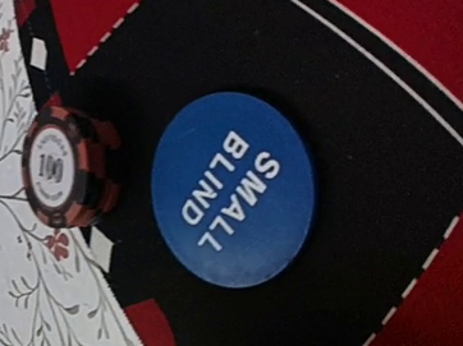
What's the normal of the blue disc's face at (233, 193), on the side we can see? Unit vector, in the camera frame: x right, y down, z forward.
[-0.56, 0.02, -0.83]
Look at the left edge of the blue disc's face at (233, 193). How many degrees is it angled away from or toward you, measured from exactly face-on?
Away from me by 34°
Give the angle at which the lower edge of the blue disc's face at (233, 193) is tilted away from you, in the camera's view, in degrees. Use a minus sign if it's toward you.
3
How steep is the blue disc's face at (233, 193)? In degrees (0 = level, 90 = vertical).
1°
